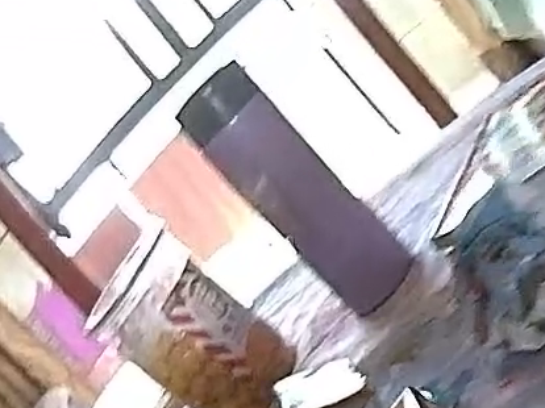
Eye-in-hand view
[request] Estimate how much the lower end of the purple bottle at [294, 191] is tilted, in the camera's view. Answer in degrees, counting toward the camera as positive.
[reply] -8
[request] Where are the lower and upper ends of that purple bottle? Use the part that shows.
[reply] [391, 294] and [202, 85]
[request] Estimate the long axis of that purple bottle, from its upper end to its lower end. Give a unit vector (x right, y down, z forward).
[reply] (0.69, 0.71, 0.12)
